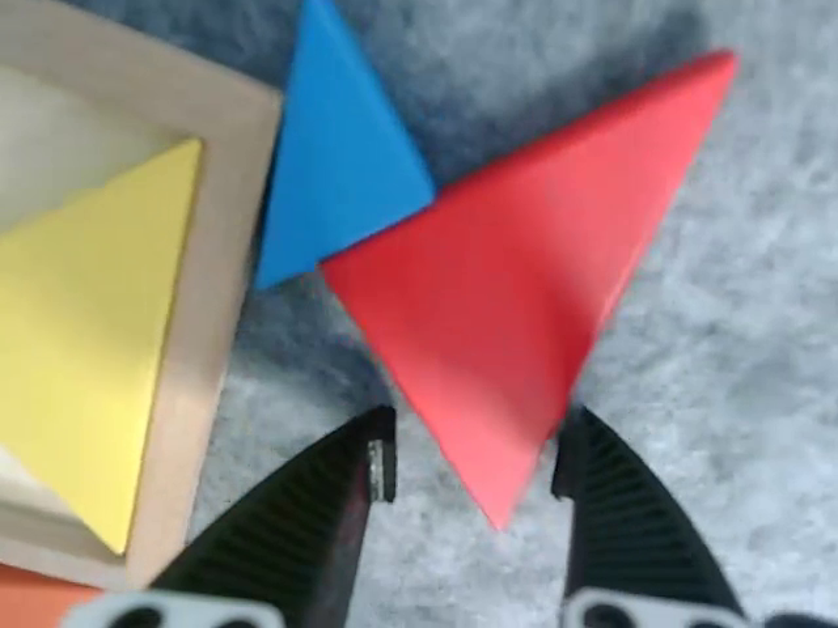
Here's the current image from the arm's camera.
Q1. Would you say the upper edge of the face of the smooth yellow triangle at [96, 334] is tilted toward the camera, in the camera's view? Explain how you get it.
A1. Normal (right, down, forward): [-0.04, 0.46, -0.89]
Result: Yes

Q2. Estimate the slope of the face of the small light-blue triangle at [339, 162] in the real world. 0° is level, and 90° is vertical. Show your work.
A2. Normal (right, down, forward): [-0.14, 0.51, -0.85]
Up: [0.01, 0.46, -0.89]
Result: 9 degrees

